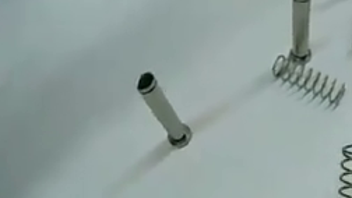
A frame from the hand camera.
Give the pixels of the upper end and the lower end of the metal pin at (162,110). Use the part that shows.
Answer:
(141,75) and (186,144)
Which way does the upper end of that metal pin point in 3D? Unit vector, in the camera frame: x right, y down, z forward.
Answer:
[-0.33, -0.56, -0.76]
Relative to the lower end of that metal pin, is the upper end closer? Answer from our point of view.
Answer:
Yep
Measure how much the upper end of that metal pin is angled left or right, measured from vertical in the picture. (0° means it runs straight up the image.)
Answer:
33° left
